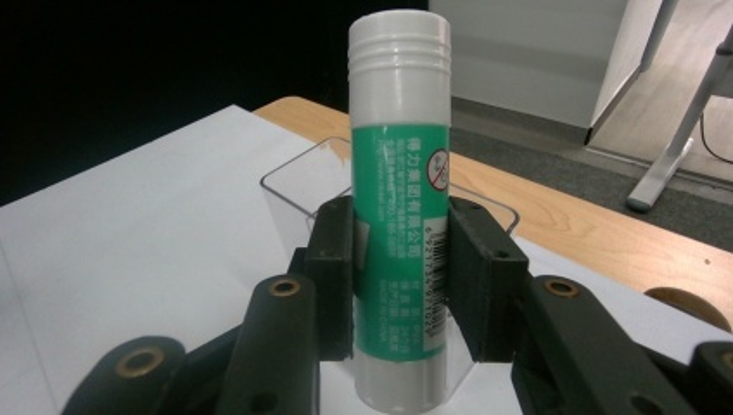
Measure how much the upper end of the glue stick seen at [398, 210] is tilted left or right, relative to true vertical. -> 0 deg
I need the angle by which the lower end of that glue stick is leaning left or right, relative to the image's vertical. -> 0 deg
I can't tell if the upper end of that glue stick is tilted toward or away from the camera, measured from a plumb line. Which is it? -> away
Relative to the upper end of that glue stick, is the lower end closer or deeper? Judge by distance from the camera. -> deeper
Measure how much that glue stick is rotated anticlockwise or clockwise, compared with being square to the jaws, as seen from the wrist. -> anticlockwise by 1 deg
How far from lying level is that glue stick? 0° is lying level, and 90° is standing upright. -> 56 deg
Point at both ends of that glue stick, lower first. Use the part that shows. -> [399, 413] and [397, 10]
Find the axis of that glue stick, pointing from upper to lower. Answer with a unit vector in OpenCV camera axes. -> (0.01, 0.99, 0.11)
